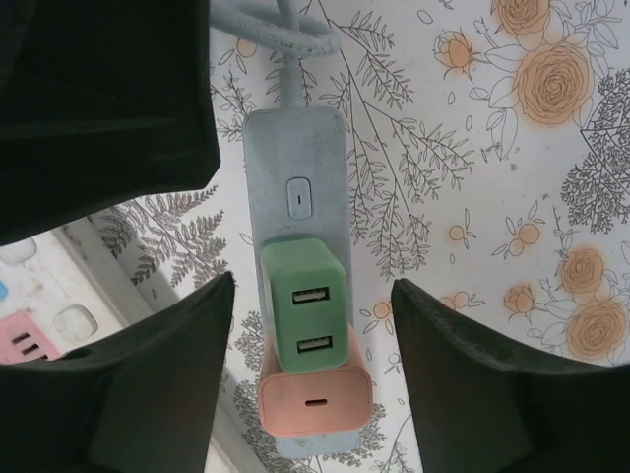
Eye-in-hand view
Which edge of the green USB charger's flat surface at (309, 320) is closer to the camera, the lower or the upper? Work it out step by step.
Normal (right, down, forward): (0.14, 0.21, -0.97)
Result: upper
